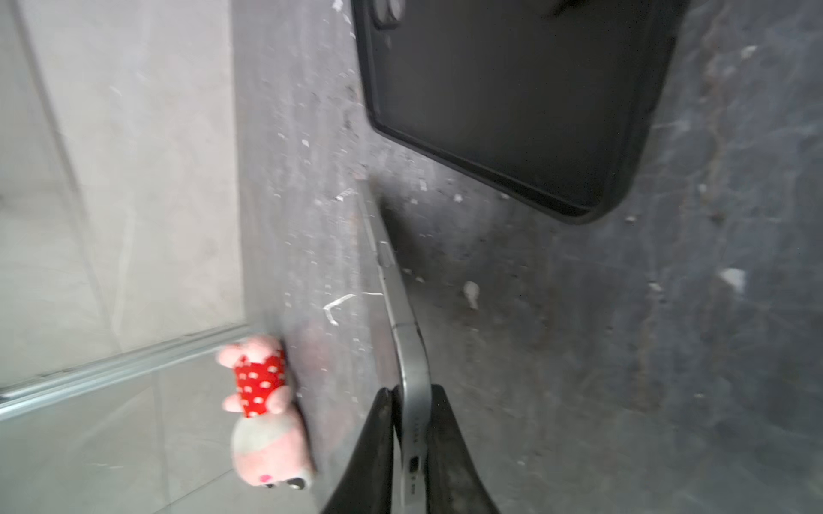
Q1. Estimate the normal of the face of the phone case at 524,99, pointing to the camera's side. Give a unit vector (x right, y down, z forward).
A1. [-0.76, 0.19, -0.62]

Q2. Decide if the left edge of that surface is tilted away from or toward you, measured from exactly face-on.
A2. away

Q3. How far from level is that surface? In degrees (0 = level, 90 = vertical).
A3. 2 deg

